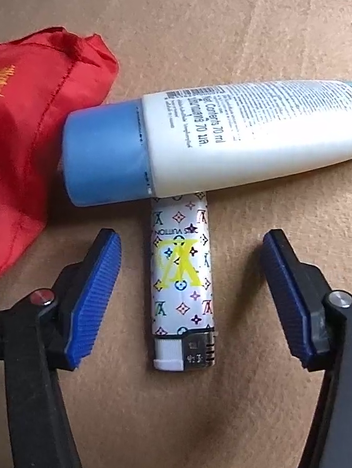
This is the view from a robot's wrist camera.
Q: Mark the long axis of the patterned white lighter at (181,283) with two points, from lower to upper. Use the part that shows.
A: (184,371) and (179,194)
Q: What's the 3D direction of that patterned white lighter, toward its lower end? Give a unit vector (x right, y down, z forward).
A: (0.02, 0.98, -0.18)
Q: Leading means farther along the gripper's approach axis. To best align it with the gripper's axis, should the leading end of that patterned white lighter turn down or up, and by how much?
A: Turn it down by 50 degrees
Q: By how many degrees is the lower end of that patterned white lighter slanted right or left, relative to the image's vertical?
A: Right by 2 degrees
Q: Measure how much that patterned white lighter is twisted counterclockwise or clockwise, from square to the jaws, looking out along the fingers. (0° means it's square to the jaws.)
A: Counterclockwise by 2 degrees
